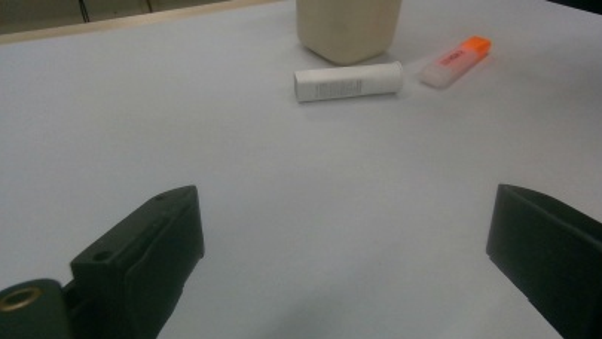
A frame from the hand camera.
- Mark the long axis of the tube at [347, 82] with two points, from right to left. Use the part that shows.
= [402, 76] and [294, 89]
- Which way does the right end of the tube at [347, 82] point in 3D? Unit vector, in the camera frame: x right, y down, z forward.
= [0.98, -0.15, 0.09]
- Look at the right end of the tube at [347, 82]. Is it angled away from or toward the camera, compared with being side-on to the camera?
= away
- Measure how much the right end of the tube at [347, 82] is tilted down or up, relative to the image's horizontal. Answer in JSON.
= {"direction": "up", "degrees": 7}
